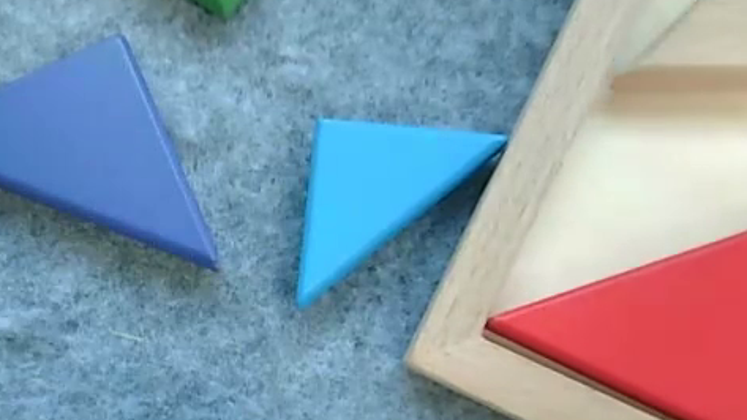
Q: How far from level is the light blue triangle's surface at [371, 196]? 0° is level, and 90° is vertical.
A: 1 deg
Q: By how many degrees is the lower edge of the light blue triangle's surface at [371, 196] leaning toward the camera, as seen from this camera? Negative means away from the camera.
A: 17
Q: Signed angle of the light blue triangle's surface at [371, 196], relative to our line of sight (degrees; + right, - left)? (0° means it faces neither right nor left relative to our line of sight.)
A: 2
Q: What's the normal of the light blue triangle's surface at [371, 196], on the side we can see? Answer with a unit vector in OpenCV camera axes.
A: (0.04, -0.28, -0.96)
